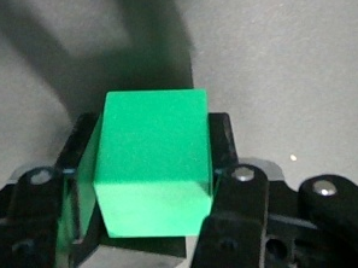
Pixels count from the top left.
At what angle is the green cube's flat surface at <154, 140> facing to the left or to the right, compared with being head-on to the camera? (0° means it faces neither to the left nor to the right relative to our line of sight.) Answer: Left by 3 degrees.
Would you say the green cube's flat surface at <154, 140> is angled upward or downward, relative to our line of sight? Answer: Up.
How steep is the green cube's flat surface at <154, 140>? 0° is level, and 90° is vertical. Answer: 85 degrees.
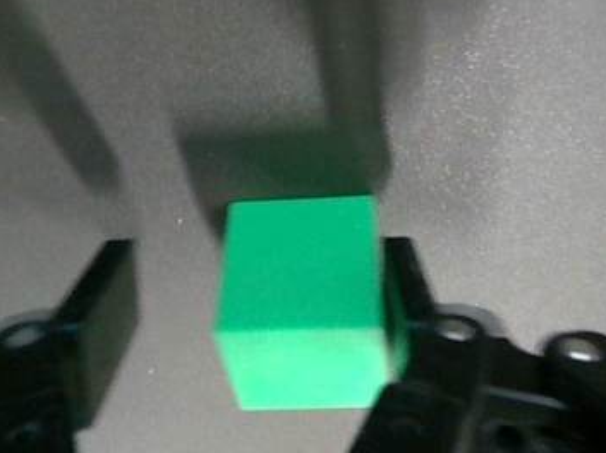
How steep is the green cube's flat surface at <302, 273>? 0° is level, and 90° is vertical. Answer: 85 degrees.
